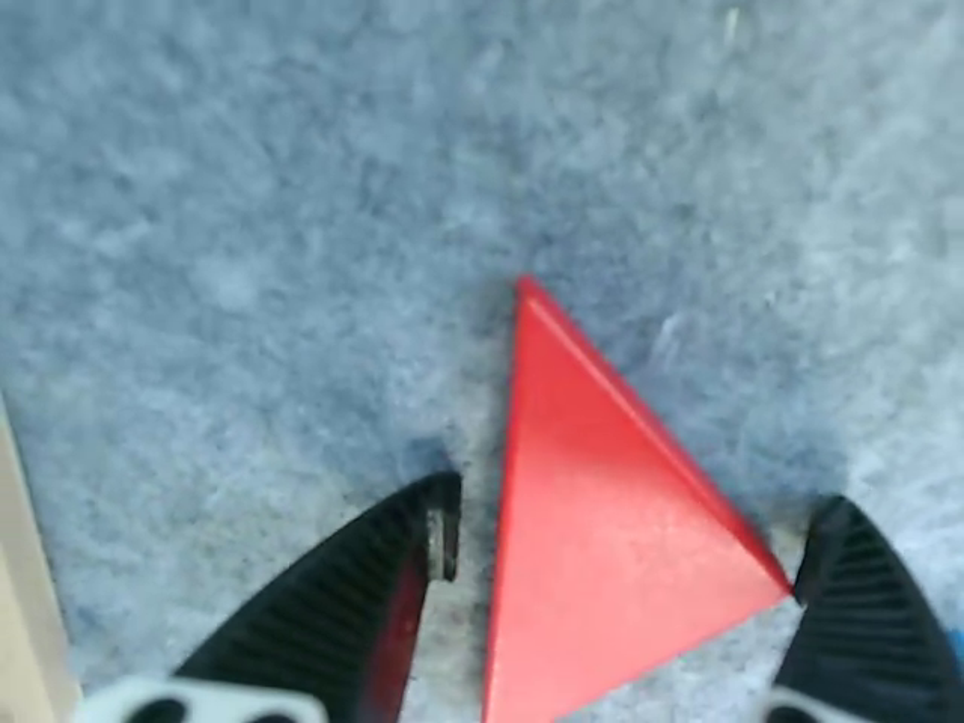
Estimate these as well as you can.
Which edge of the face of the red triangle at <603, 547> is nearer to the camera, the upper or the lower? Upper
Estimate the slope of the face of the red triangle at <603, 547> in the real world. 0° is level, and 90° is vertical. 2 degrees
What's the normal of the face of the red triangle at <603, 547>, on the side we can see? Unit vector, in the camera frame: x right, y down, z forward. (-0.09, 0.44, -0.89)
